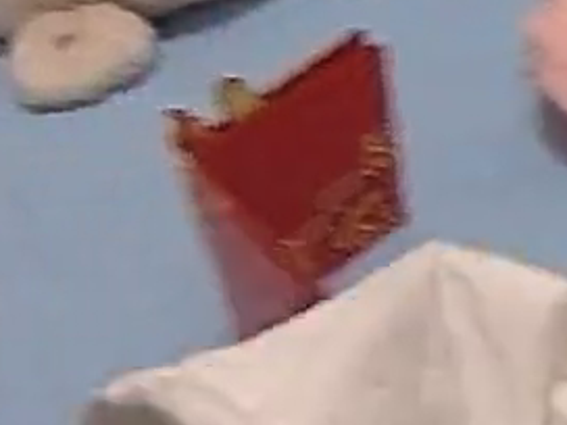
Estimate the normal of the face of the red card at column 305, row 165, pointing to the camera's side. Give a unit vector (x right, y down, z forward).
x=0.60, y=0.43, z=-0.67
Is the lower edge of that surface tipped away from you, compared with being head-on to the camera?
Yep
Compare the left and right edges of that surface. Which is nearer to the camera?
Left
